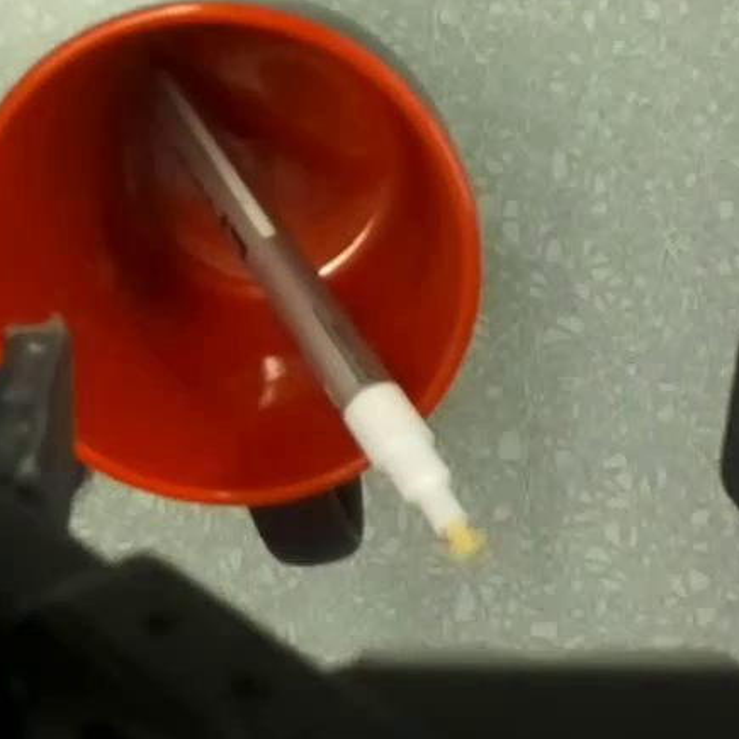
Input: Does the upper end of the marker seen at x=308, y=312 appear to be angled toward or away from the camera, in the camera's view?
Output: away from the camera
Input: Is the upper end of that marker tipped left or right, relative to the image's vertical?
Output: left
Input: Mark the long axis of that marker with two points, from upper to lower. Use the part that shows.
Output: x=153, y=83 and x=474, y=554
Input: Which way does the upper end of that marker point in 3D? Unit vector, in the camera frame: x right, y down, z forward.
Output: (-0.46, -0.66, 0.60)
